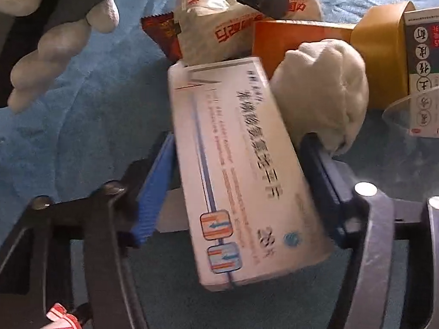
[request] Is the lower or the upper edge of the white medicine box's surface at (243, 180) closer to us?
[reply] the lower edge
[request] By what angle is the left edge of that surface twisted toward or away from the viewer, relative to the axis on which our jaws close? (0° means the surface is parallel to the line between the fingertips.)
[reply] away from the viewer by 3 deg
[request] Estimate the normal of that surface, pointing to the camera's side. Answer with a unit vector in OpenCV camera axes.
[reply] (-0.10, -0.37, -0.92)
